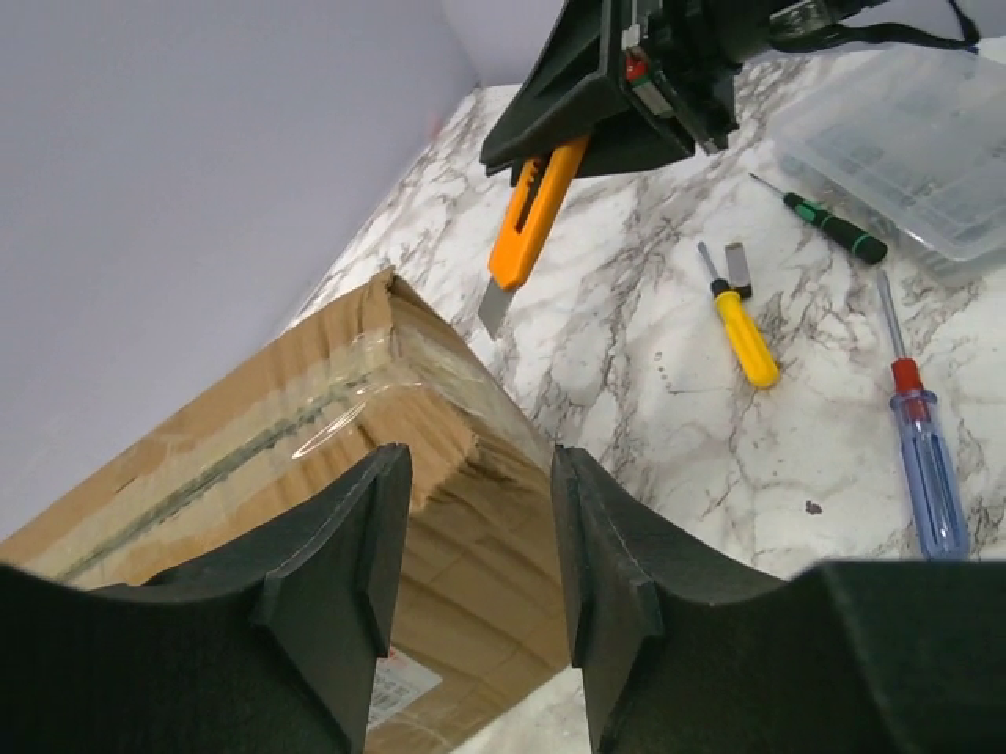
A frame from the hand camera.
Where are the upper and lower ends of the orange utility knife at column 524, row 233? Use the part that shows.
column 570, row 128 and column 481, row 332

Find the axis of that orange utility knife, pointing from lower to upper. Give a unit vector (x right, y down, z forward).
[0.40, -0.91, -0.09]

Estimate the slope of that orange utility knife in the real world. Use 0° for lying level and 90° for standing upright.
24°

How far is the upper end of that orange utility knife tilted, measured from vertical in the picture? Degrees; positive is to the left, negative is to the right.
-23

